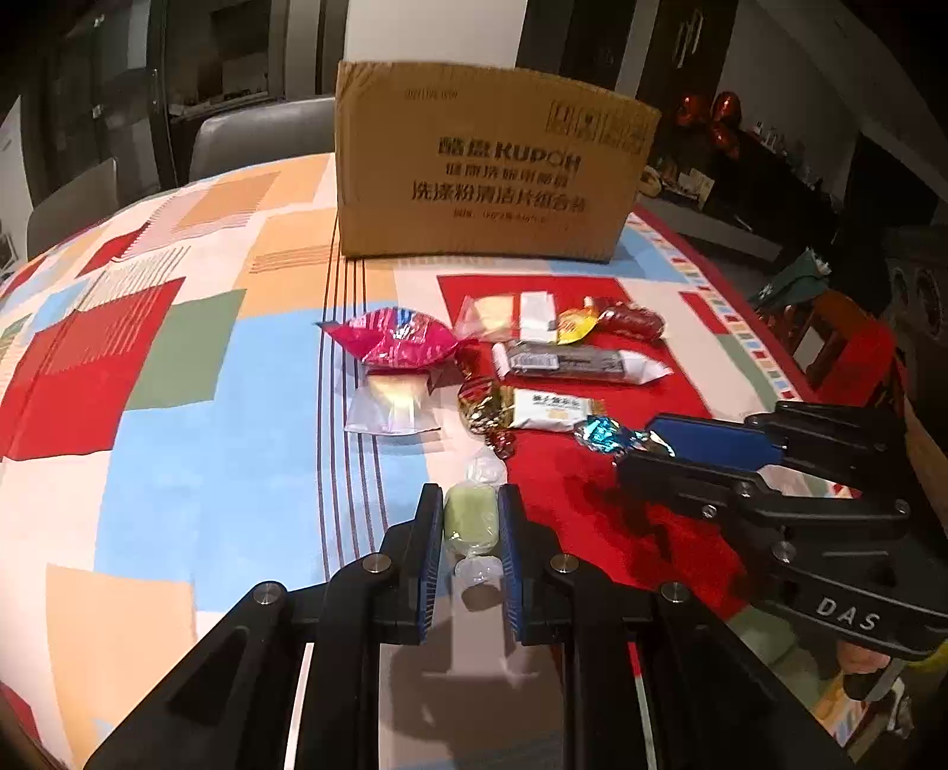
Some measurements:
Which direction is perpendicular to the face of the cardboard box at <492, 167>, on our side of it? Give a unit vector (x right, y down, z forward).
(0.20, 0.77, -0.61)
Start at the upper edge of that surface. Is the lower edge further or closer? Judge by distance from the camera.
Further
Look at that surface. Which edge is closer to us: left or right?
The left edge
